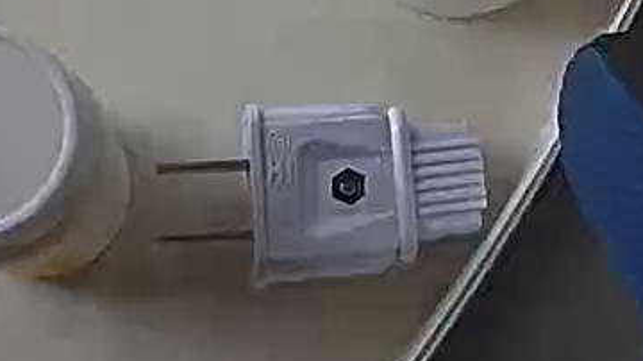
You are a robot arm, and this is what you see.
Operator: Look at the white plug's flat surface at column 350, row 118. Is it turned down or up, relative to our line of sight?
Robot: Up.
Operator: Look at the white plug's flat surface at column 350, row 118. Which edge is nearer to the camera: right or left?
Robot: Left.
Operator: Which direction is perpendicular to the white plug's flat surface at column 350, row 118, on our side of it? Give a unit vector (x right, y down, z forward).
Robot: x=0.16, y=-0.12, z=-0.98
